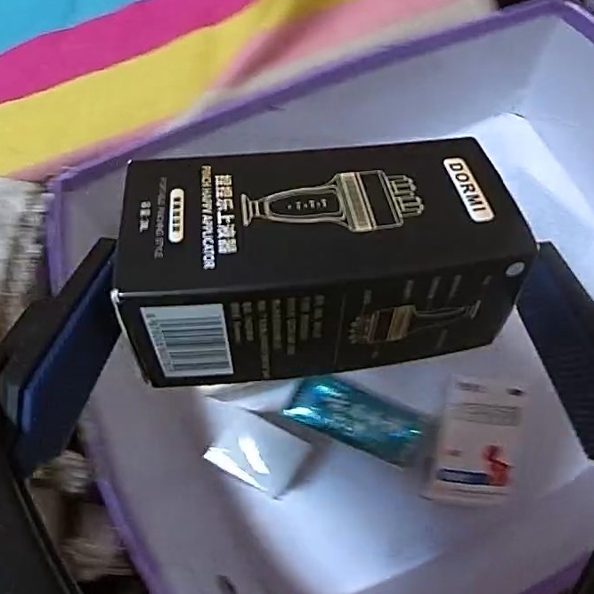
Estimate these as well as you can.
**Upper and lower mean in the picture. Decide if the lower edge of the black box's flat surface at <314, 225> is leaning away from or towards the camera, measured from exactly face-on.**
Towards

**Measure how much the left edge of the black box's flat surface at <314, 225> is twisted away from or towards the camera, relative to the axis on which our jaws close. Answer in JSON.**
{"direction": "towards", "degrees": 3}

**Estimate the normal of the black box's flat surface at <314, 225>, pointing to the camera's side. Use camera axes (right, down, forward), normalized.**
(0.02, -0.55, -0.84)

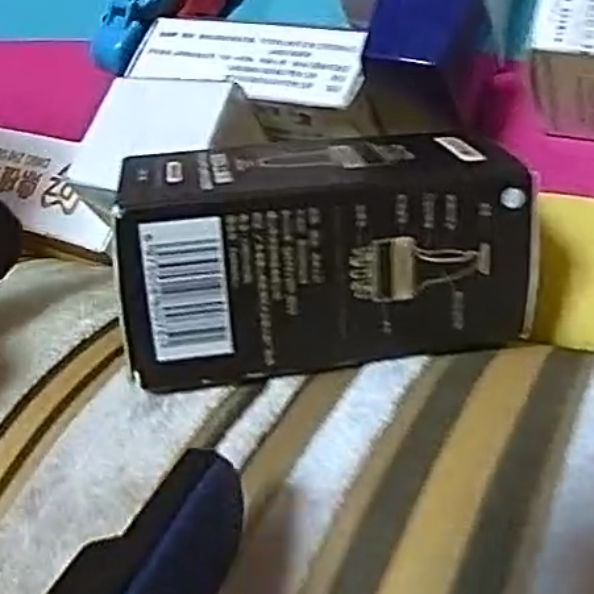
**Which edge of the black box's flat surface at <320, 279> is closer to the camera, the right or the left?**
The left edge

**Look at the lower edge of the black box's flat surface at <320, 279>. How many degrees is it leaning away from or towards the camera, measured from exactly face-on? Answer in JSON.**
{"direction": "away", "degrees": 19}

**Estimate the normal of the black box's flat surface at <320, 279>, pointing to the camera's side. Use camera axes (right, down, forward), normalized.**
(0.12, 0.34, -0.93)

